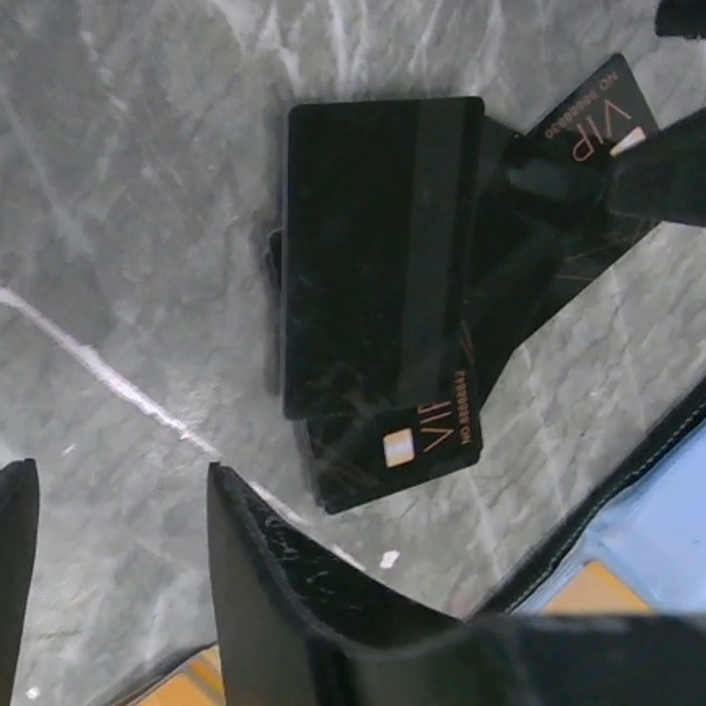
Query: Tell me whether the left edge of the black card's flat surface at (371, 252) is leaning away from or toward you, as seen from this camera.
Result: Toward.
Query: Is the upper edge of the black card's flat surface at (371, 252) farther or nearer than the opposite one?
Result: Nearer.
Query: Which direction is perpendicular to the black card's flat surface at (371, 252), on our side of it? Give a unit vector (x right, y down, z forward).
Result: [0.44, 0.31, -0.84]
